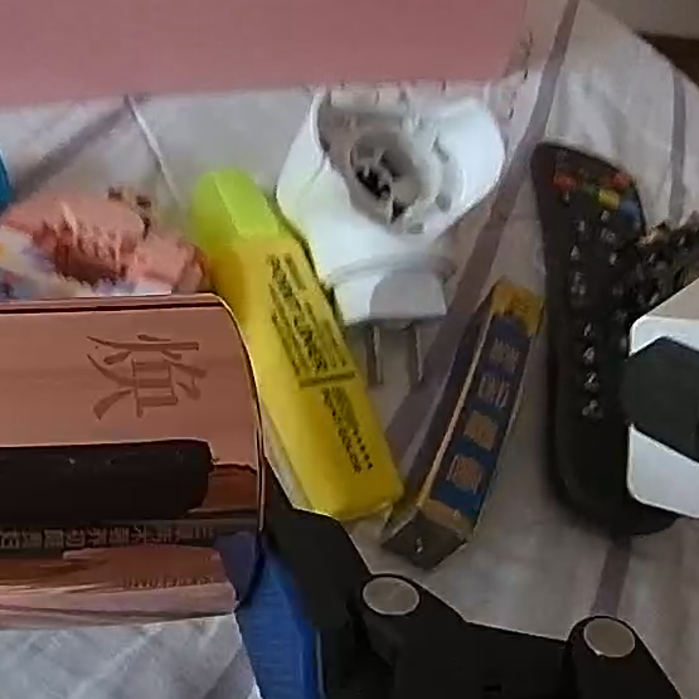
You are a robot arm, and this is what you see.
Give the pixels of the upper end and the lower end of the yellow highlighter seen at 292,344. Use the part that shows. 217,168 and 358,521
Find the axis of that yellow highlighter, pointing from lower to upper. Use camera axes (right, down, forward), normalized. x=-0.37, y=-0.80, z=0.47
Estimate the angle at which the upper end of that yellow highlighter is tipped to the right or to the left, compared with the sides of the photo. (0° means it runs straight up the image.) Left by 22°.
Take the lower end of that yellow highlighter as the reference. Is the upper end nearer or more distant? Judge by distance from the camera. More distant.
